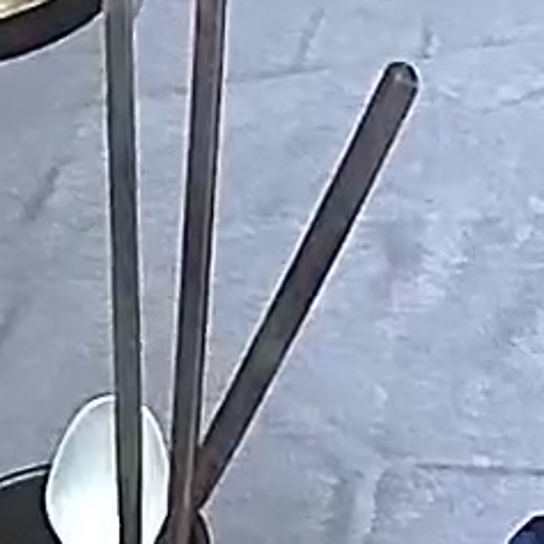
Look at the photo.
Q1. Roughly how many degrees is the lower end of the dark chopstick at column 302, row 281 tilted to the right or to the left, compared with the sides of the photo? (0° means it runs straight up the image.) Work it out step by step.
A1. Ends: lower column 191, row 496; upper column 409, row 64
Result: 27 deg to the left

